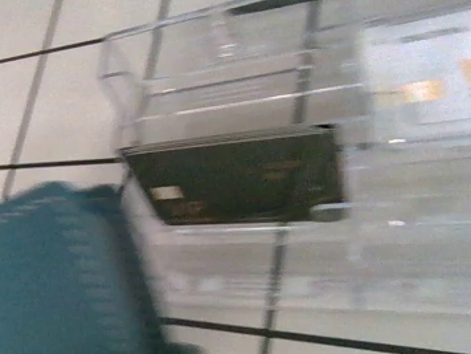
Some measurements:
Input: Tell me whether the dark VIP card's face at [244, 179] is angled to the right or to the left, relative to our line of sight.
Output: Left.
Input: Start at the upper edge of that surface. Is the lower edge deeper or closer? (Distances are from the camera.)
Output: Deeper.
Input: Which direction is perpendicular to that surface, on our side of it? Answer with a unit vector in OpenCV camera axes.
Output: (-0.16, 0.73, -0.66)
